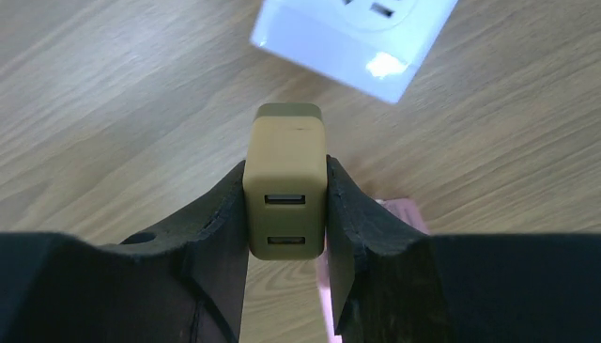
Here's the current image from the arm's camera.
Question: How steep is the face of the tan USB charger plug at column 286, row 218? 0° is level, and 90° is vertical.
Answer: 4 deg

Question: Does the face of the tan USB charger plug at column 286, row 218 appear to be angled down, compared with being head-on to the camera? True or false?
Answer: True

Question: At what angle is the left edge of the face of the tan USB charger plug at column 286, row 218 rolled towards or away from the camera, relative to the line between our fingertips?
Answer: 1 deg away

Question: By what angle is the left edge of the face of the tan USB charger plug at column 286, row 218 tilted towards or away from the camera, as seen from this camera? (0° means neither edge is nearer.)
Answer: 4 deg away

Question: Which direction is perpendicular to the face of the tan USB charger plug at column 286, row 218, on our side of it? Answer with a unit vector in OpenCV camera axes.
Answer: [-0.02, 0.55, -0.84]

